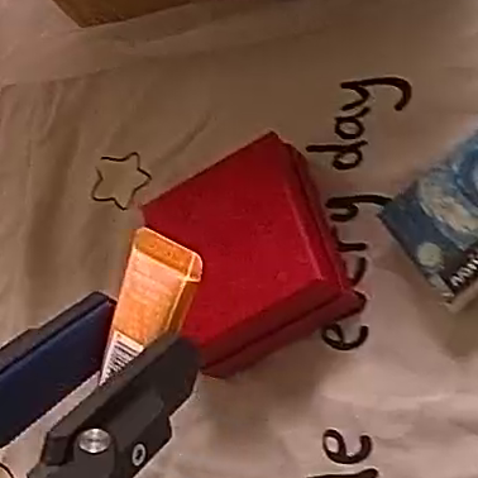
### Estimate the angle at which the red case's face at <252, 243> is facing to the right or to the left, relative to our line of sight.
to the left by 28°

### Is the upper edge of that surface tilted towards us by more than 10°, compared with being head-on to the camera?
no

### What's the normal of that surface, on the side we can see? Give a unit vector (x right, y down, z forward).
x=-0.46, y=-0.31, z=-0.83

